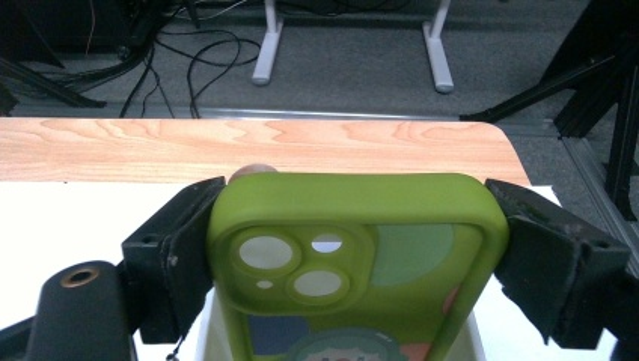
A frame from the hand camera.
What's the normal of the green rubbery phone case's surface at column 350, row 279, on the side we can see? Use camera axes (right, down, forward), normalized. [0.05, 0.53, -0.85]
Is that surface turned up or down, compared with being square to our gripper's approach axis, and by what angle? 14 degrees down.
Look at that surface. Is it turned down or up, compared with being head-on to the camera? Down.
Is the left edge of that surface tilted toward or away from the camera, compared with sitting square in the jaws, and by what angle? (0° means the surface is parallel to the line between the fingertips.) 3 degrees toward.
